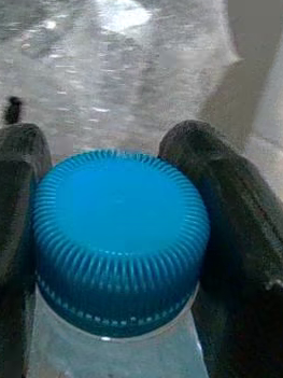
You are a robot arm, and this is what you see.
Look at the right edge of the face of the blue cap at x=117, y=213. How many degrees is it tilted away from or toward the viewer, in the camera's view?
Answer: 6 deg away
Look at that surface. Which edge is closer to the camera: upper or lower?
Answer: lower
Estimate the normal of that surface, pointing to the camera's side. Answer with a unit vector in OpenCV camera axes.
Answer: [0.11, -0.71, -0.69]
